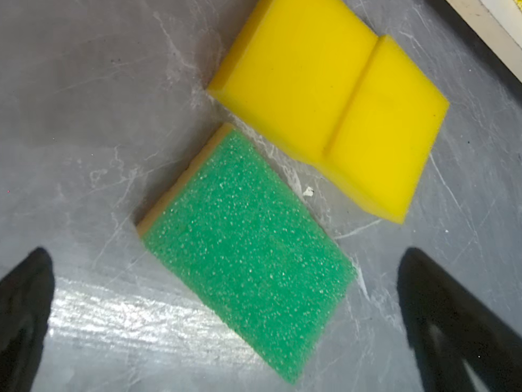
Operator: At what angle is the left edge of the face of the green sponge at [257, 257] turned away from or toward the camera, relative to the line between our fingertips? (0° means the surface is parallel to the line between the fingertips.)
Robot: 23° toward.
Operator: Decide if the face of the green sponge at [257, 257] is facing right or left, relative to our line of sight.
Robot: Right.
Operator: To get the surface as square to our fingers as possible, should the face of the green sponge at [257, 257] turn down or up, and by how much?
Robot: Turn it 30° down.
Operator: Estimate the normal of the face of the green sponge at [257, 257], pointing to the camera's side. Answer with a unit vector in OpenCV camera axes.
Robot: x=0.48, y=0.23, z=-0.84
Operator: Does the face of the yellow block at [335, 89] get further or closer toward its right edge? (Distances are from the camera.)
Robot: Further.
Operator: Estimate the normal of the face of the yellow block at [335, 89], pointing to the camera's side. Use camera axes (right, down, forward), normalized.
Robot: x=0.45, y=0.24, z=-0.86
